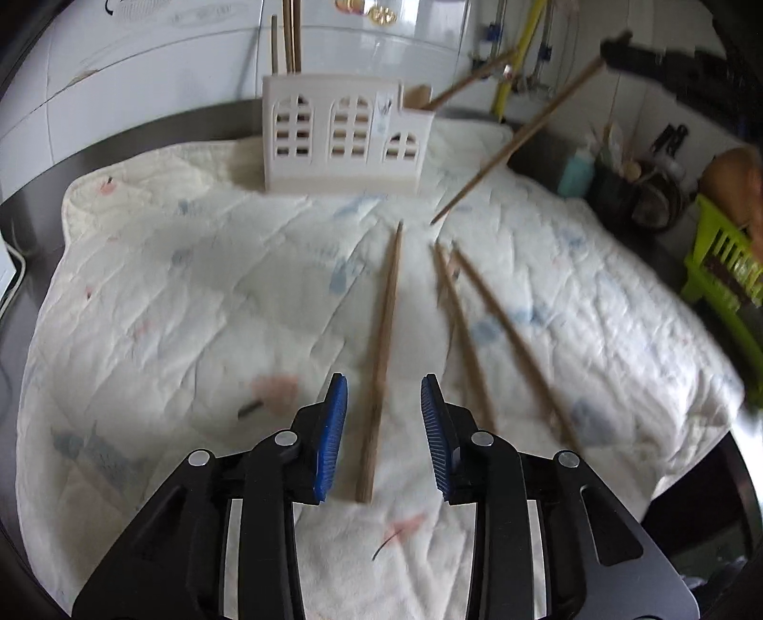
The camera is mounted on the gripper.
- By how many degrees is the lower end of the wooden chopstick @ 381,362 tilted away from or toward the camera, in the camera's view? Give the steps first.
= Ends: lower 362,503; upper 399,221
Axis, upper to lower (right, down, forward): (-0.11, 0.69, -0.71)
Result: toward by 46 deg
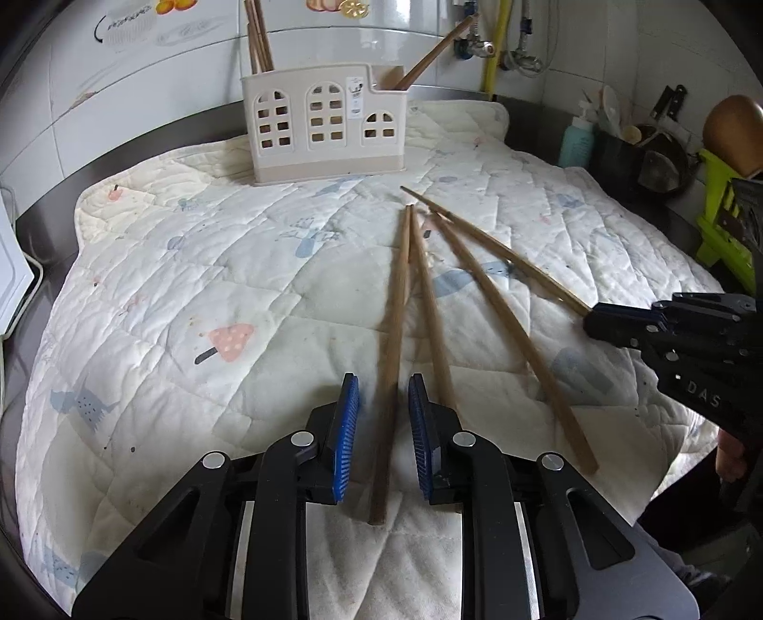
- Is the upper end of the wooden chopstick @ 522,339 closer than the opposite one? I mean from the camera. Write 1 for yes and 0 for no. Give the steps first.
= Ends: upper 432,212; lower 593,473
Axis, lower to upper (right, down, forward): (-0.22, -0.69, 0.69)
Result: 0
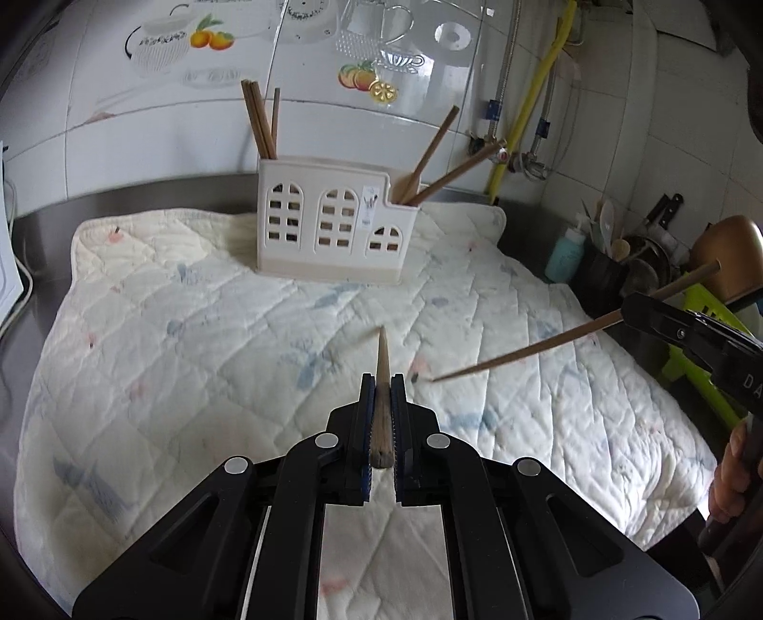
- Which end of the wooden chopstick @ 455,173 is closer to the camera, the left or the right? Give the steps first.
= Ends: right 504,141; left 406,207
Axis, left to right (right, down, forward): (0.66, -0.33, -0.68)
Result: right
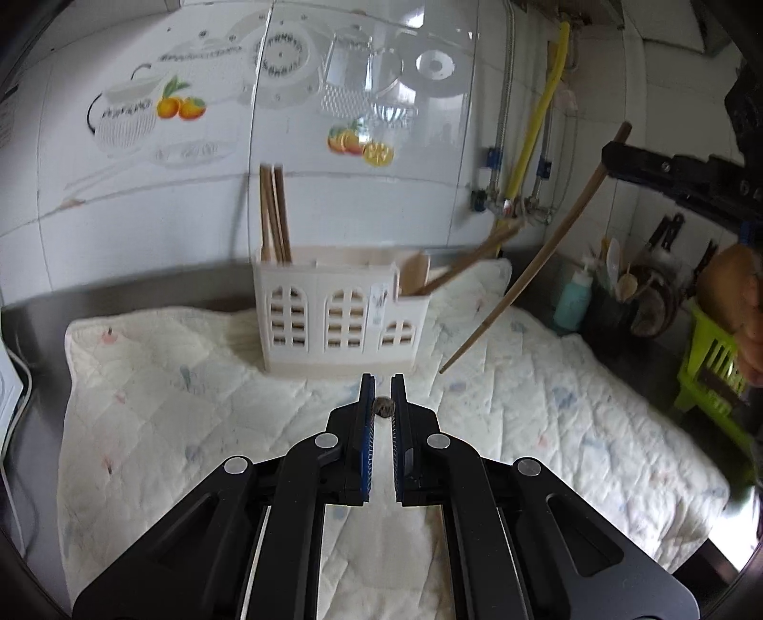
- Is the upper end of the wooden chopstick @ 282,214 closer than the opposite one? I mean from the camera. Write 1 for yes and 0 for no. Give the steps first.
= Ends: upper 278,165; lower 288,263
Axis, lower to upper (right, down, forward): (0.10, -0.65, -0.75)
Result: 1
